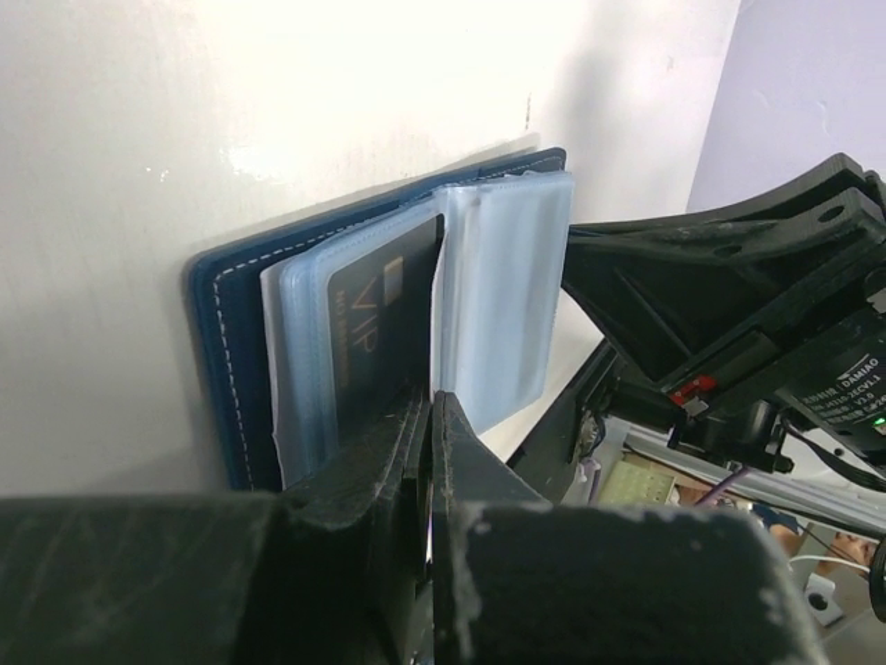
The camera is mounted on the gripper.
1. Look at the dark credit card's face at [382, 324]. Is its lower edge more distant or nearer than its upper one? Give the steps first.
Normal (right, down, forward): x=0.90, y=0.20, z=-0.39
Result: More distant
